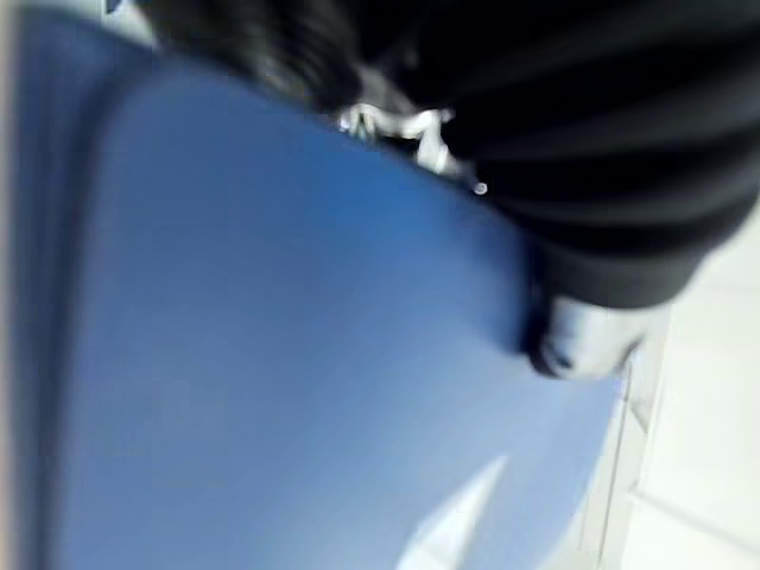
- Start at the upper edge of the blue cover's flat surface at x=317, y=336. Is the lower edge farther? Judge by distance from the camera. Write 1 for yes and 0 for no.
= 1
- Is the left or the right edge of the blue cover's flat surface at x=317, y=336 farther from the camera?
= Right.
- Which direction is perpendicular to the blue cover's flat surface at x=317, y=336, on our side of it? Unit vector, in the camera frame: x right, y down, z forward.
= [0.50, 0.27, -0.82]
